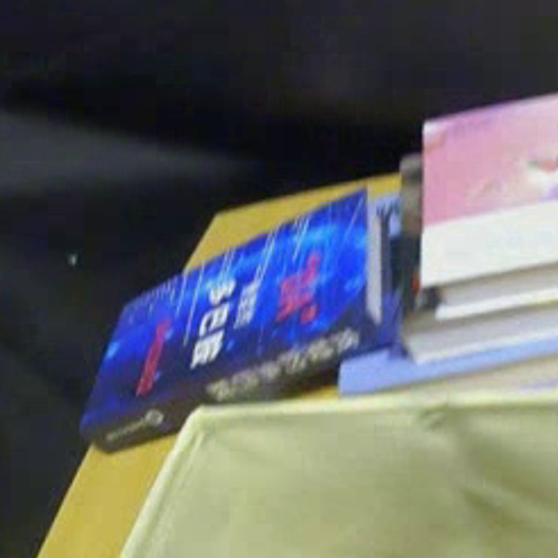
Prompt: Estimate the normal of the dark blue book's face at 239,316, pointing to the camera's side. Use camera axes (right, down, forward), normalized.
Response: (-0.59, -0.65, -0.47)

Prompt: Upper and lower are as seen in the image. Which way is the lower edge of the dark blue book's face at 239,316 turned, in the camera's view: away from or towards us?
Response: Towards.

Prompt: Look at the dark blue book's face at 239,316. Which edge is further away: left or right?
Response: Left.

